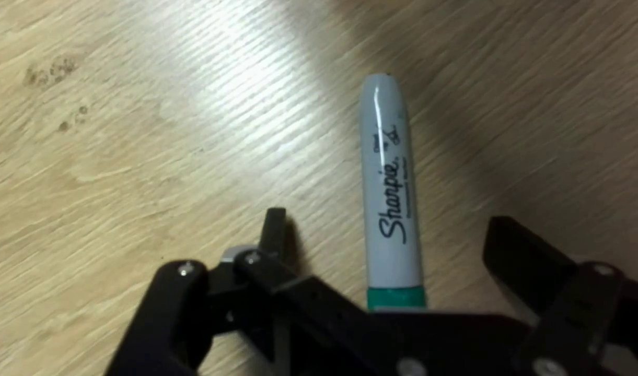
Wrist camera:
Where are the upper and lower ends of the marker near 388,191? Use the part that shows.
379,73 and 398,310
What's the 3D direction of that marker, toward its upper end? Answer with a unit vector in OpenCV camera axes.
[-0.05, -0.99, 0.14]
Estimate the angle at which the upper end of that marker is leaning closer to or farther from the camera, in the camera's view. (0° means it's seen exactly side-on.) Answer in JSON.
{"direction": "farther", "degrees": 8}
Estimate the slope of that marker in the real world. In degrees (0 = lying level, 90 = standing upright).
2°.
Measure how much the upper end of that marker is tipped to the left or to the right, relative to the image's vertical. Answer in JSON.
{"direction": "left", "degrees": 5}
